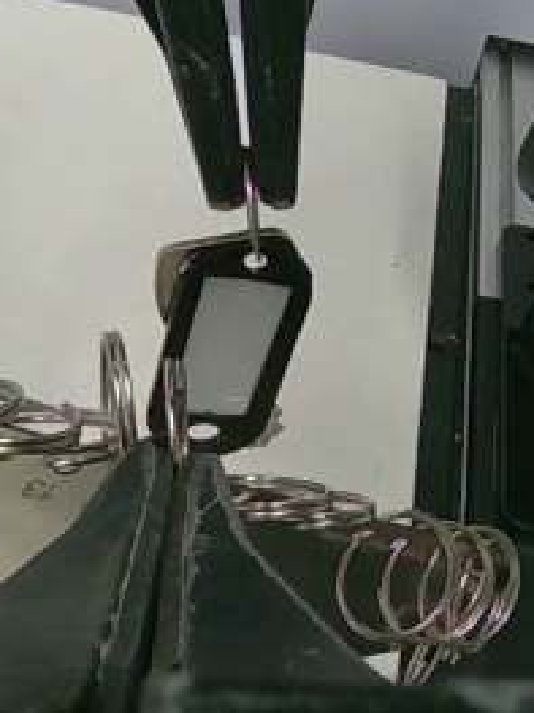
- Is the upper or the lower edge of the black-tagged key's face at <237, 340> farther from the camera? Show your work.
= Normal (right, down, forward): x=0.19, y=0.68, z=-0.71
Result: Lower.
